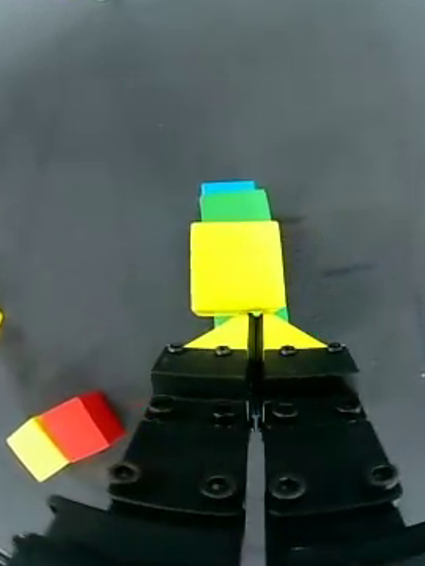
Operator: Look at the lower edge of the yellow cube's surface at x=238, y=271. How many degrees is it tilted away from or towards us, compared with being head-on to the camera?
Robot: 8° towards
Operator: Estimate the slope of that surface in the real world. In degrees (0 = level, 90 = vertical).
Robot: 8°
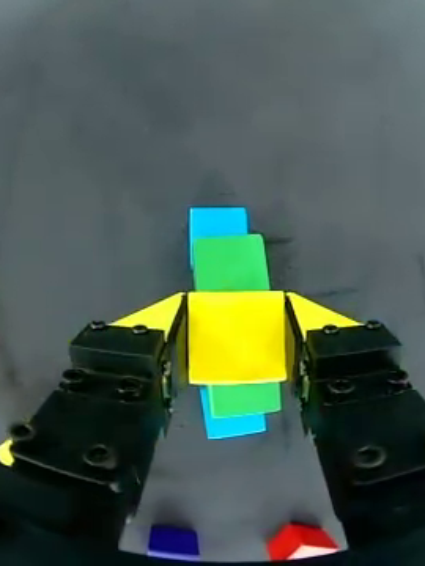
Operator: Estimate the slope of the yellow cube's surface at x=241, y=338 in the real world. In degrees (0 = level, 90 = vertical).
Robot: 12°
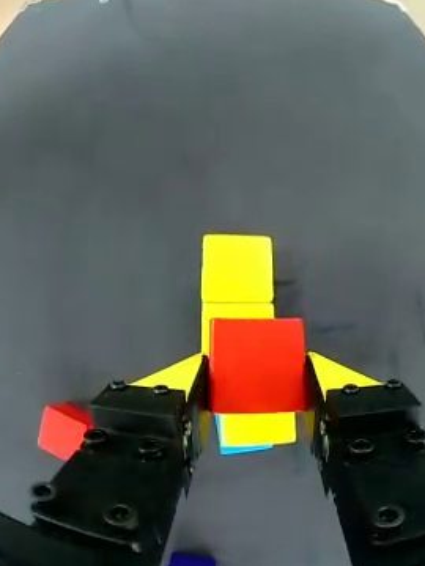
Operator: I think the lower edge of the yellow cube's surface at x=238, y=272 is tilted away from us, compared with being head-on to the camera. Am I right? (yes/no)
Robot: no
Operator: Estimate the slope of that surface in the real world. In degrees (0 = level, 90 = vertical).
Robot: 1°
